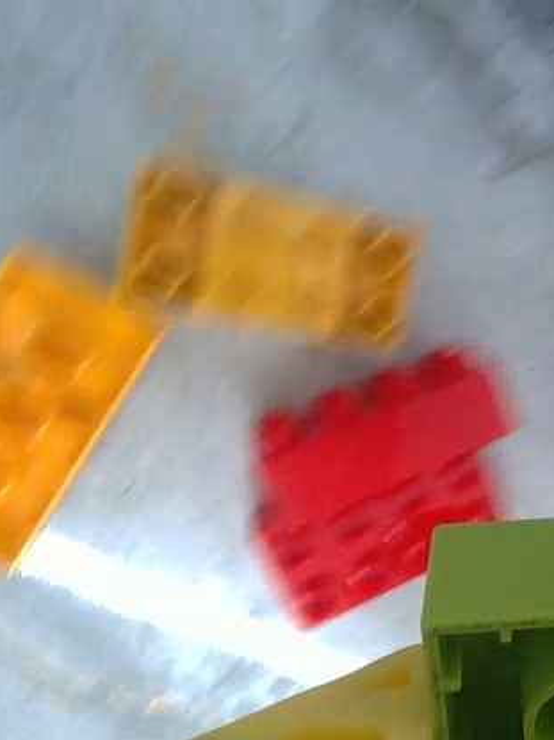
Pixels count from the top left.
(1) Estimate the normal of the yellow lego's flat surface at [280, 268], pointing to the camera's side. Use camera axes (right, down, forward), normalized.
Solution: (0.09, 0.14, -0.99)
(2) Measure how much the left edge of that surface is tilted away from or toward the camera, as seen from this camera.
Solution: Toward the camera by 6°.
